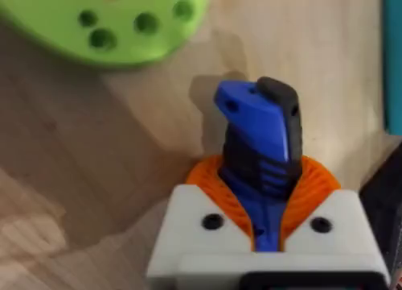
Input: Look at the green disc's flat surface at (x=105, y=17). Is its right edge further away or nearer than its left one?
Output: further away
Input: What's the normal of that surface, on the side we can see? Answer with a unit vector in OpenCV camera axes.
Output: x=0.57, y=0.30, z=-0.76
